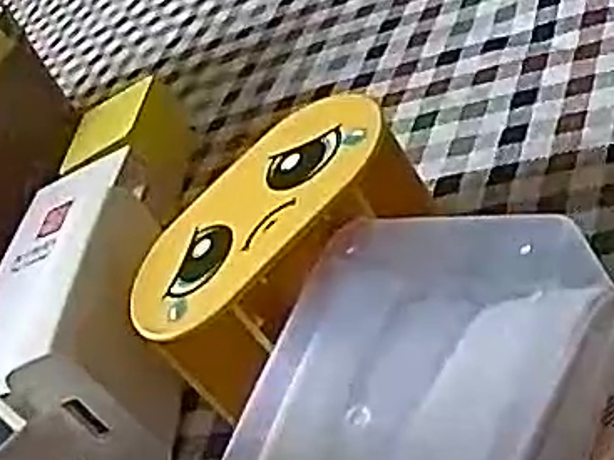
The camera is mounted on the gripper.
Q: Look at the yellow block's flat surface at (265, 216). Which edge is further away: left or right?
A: The left edge.
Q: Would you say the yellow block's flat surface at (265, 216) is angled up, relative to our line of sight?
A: Yes.
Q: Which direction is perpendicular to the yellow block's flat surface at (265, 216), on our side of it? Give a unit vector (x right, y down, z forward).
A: x=-0.54, y=-0.66, z=-0.52
